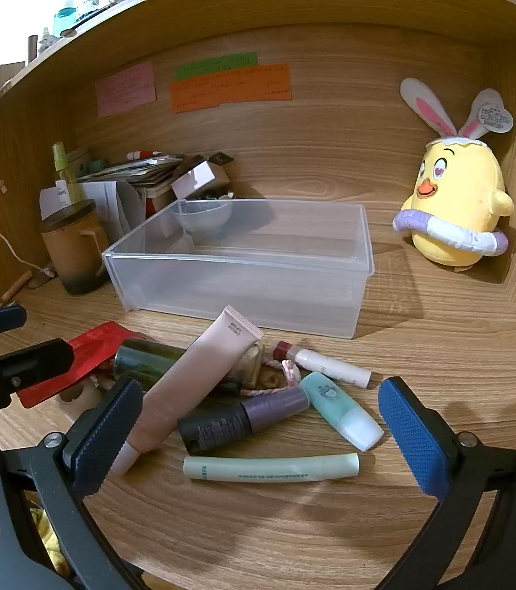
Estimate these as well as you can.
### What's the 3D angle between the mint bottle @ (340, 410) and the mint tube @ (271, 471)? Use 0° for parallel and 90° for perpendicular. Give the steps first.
Ends: left (304, 377); right (376, 443)
Axis, right to left (right, down, forward): (-0.55, -0.44, 0.71)
Other ends: right (360, 464); left (183, 466)
Other axis, left to right: (1.00, -0.05, -0.08)
Result: 54°.

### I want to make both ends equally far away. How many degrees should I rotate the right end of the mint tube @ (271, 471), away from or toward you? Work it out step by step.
Ends: right (360, 464); left (183, 466)
Axis, left to right (right, down, forward): (1.00, -0.05, -0.08)
Result: Turn it 3° away from me.

